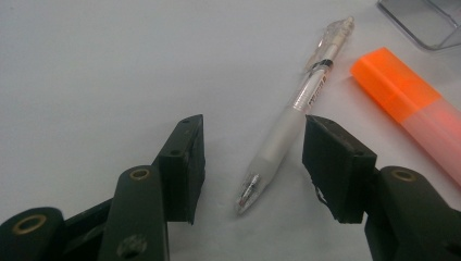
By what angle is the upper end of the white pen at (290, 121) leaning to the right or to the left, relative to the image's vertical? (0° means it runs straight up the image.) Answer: 28 degrees right
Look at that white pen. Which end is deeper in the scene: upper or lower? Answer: upper
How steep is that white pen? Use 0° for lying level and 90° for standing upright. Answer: 0 degrees
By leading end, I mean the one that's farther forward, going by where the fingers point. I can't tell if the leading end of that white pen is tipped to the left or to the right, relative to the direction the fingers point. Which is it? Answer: right
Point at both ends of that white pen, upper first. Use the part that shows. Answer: (347, 15) and (239, 214)
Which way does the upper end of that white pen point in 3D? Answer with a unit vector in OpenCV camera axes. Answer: x=0.50, y=-0.74, z=0.45
